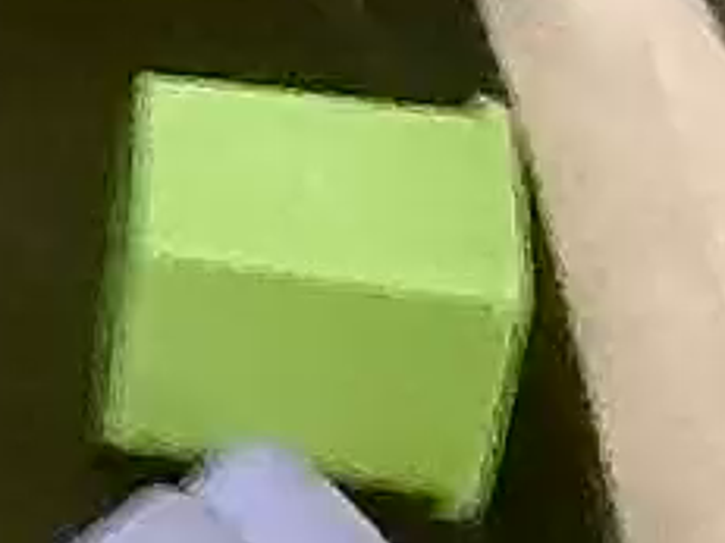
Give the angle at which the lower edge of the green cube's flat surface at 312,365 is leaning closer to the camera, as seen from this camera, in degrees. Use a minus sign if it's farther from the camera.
-24
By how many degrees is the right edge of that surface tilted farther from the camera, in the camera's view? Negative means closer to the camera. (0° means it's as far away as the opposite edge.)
3
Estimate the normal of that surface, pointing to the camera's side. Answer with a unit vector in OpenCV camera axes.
(0.07, 0.37, -0.93)
